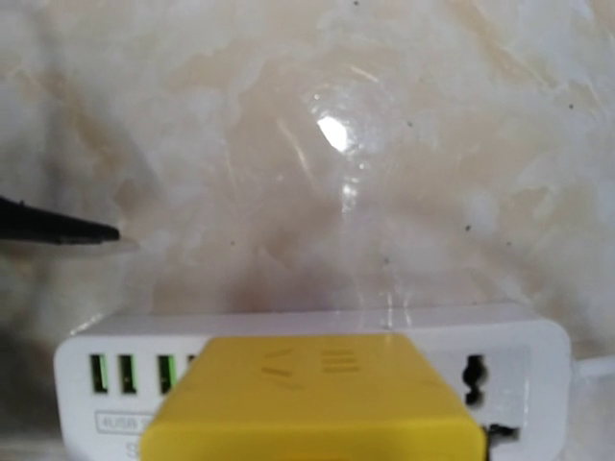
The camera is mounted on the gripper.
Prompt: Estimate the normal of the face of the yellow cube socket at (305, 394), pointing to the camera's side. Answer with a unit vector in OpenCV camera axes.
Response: x=0.00, y=-1.00, z=-0.01

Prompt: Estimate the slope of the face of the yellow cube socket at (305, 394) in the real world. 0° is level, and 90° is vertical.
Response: 90 deg

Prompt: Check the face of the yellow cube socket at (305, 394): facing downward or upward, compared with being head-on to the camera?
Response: upward

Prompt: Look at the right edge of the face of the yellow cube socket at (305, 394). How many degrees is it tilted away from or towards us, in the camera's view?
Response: 0 deg

